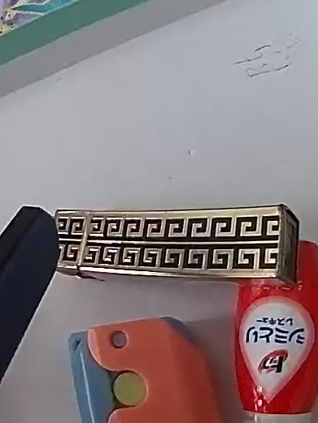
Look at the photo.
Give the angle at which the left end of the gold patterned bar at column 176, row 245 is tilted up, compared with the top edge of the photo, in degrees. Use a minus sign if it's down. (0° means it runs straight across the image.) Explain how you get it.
Ends: left column 53, row 242; right column 299, row 241
Result: 0

